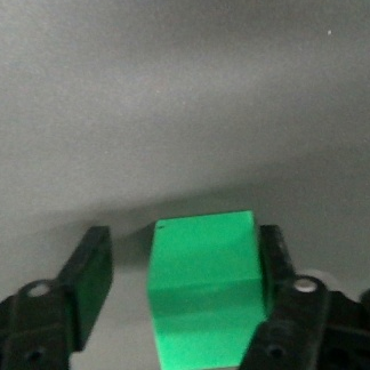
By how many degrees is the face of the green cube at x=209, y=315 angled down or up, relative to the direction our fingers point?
8 deg down
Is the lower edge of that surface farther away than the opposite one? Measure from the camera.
Yes
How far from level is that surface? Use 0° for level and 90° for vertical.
6 deg
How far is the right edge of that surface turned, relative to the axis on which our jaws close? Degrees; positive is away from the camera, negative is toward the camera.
2
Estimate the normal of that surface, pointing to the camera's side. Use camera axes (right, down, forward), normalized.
x=-0.02, y=0.40, z=-0.92
